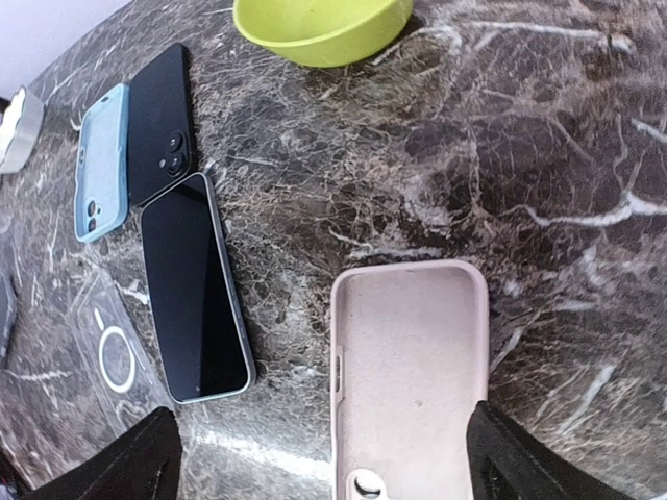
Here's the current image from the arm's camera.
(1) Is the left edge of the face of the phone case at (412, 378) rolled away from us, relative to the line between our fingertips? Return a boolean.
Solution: true
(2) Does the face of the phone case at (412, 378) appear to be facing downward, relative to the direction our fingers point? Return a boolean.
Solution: false
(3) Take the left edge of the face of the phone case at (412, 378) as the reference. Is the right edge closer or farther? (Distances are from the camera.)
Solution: closer
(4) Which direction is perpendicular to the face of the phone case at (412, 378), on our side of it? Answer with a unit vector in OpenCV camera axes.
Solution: x=-0.36, y=-0.13, z=-0.92
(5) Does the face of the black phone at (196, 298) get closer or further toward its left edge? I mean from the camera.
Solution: further
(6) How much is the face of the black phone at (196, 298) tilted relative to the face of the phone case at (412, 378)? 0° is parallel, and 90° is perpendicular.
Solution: 3 deg
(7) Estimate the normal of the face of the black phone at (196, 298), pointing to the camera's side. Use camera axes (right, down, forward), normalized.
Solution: x=-0.33, y=-0.15, z=-0.93
